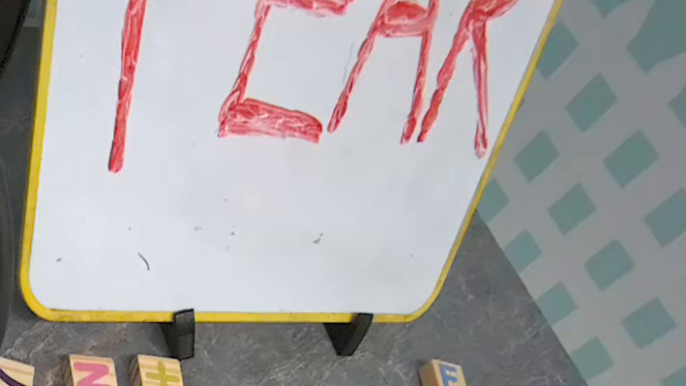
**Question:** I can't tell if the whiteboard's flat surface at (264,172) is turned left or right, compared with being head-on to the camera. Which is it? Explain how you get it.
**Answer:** Normal (right, down, forward): [0.69, 0.20, -0.69]
Result: right

